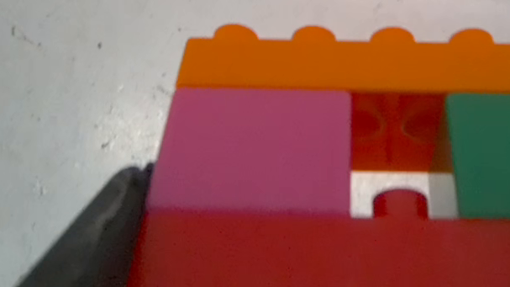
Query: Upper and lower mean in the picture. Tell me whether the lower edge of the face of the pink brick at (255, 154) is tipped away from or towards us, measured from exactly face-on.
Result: Towards us.
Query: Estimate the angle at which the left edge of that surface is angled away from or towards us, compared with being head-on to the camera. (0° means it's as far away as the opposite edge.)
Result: 5° away from us.
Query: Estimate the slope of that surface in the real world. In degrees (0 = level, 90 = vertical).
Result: 61°.
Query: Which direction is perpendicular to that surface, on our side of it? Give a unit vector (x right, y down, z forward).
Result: x=-0.07, y=-0.52, z=-0.85
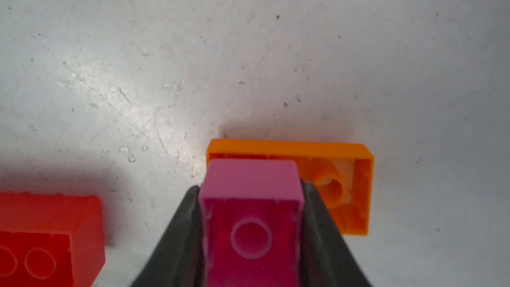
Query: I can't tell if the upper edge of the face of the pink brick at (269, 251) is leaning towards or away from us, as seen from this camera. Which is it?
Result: Towards us.
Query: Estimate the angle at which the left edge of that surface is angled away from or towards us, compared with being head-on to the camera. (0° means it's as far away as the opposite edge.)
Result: 5° towards us.
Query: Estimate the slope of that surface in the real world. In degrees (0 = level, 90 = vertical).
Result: 7°.
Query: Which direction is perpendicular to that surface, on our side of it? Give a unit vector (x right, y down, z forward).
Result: x=0.03, y=0.34, z=-0.94
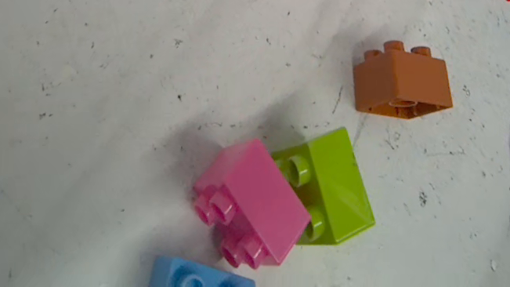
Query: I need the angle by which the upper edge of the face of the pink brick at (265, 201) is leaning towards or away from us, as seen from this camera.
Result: 4° away from us.
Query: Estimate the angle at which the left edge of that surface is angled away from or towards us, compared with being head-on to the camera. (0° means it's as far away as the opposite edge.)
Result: 28° towards us.
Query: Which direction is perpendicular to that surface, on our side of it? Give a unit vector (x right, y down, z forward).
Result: x=0.45, y=-0.12, z=-0.88
